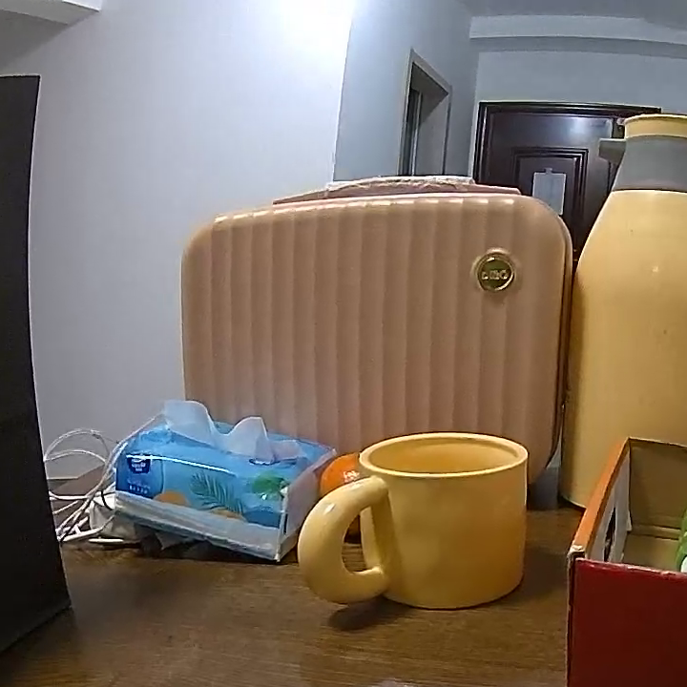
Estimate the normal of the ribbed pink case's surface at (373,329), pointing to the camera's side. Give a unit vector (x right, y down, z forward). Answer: [-0.33, 0.09, -0.94]
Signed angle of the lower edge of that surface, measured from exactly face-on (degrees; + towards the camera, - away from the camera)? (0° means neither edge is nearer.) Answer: -4
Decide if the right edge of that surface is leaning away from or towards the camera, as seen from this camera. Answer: Towards
